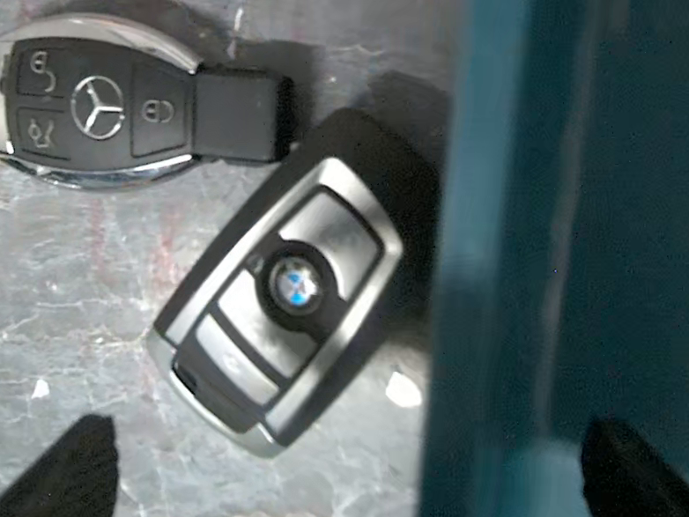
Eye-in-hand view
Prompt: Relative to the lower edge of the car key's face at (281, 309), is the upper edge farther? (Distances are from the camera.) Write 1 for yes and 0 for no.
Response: 0

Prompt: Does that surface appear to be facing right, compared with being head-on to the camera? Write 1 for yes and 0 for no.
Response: 0

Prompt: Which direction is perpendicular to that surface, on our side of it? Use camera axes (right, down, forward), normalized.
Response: (-0.30, 0.31, -0.90)

